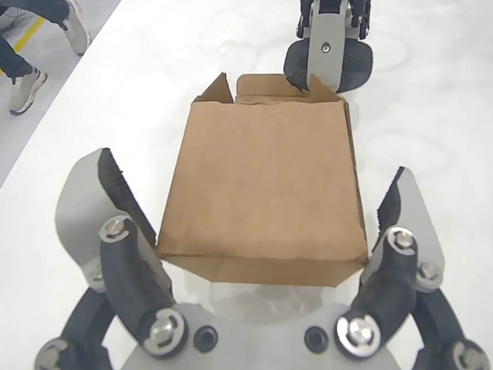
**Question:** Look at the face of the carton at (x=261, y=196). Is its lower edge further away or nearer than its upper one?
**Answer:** Nearer.

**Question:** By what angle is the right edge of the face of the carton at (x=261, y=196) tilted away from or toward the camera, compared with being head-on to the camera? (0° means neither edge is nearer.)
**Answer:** Toward the camera by 5 deg.

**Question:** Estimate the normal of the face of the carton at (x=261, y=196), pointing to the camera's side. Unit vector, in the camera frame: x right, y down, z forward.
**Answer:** [-0.12, -0.41, -0.90]

